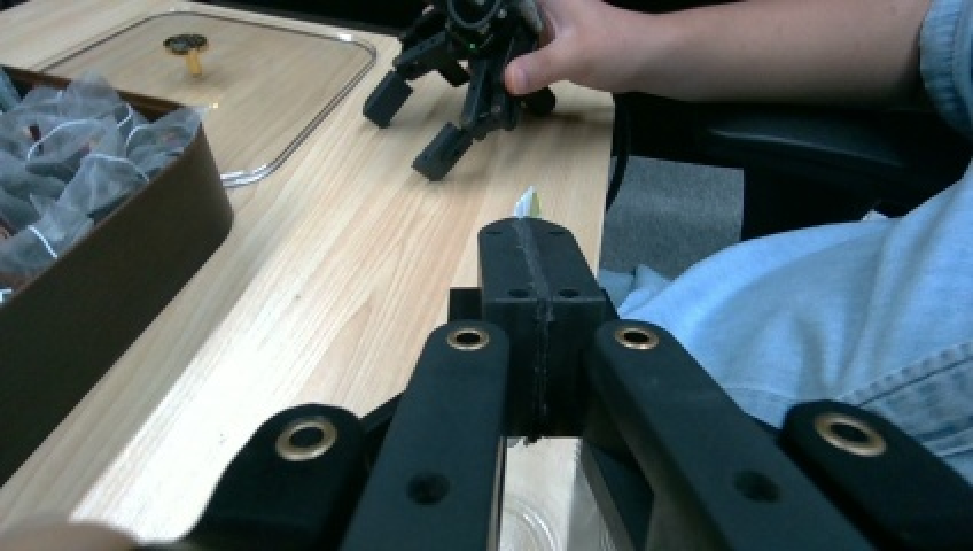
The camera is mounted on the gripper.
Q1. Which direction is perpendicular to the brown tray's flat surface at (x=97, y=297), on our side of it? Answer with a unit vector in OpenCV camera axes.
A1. x=0.97, y=0.23, z=-0.11

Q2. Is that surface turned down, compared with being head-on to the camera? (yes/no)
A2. Yes.

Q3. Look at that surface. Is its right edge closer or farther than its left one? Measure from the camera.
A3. Farther.

